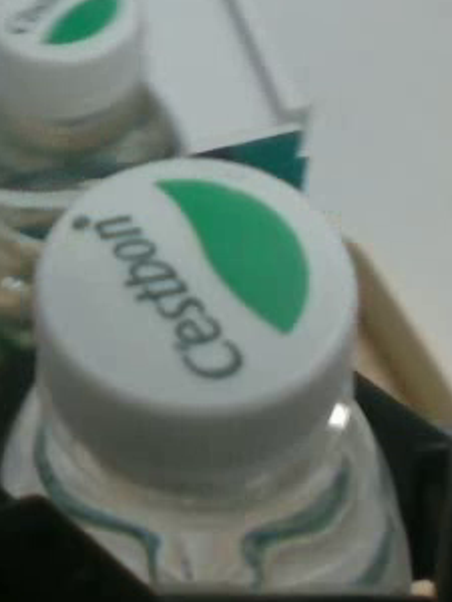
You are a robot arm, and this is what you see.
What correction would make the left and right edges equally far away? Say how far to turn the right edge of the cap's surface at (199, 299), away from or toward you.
0°.
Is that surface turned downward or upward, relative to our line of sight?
Up.
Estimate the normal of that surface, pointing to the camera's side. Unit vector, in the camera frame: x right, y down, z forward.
[0.02, -0.62, -0.78]
